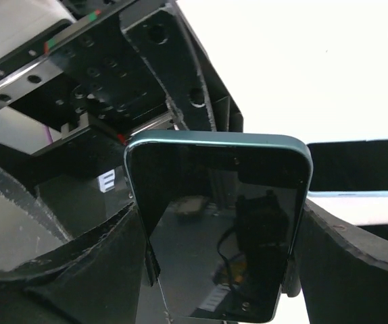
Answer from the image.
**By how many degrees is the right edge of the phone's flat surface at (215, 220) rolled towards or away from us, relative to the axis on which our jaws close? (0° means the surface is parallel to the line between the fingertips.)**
Towards by 4 degrees

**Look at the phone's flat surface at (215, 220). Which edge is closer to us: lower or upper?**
Upper

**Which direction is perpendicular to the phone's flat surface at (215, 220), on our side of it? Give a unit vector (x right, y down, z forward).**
x=-0.16, y=0.52, z=-0.84

